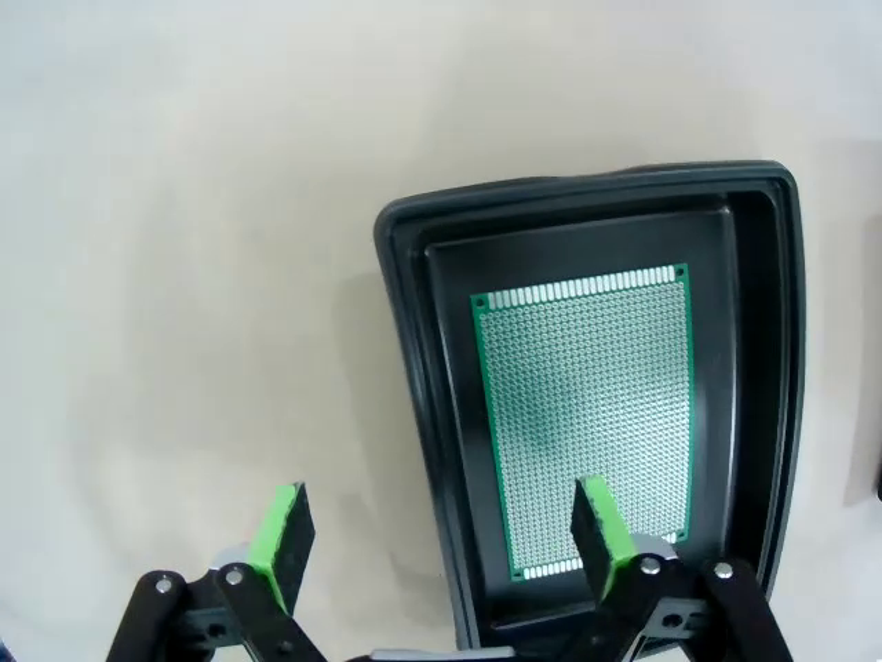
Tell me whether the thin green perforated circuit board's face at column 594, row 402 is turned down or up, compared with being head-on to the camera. down
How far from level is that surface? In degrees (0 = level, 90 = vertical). 0 deg
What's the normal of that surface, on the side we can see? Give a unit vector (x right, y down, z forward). x=0.02, y=0.20, z=-0.98
